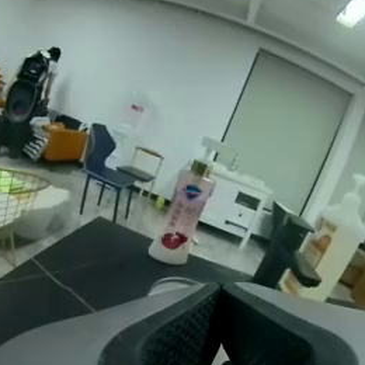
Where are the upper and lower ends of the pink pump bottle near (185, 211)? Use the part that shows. (203, 161) and (166, 263)
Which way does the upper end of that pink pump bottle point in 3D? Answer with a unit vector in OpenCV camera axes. (0.34, -0.93, -0.15)
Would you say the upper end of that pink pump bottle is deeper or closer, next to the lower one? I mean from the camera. closer
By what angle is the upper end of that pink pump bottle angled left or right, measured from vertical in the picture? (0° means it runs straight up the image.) 20° right
